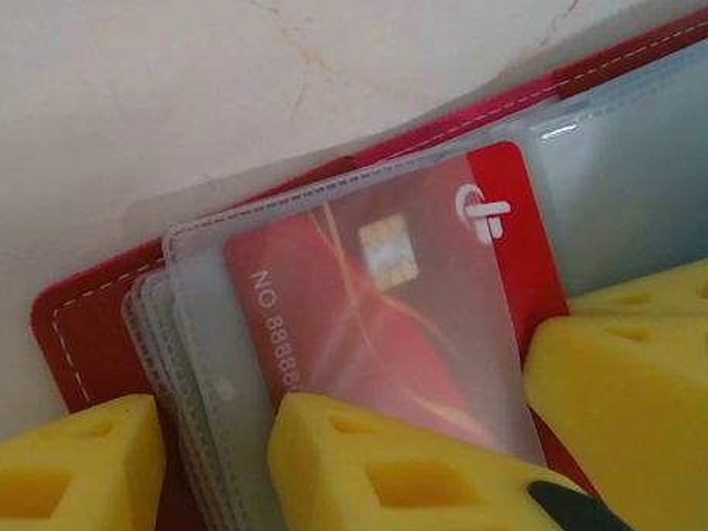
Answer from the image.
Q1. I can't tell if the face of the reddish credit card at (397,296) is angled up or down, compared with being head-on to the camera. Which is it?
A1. Down

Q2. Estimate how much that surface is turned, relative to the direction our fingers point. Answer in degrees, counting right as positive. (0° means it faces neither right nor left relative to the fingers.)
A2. 16

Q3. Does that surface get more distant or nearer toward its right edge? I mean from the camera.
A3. More distant

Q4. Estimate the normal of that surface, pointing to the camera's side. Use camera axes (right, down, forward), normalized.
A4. [0.46, 0.13, -0.88]

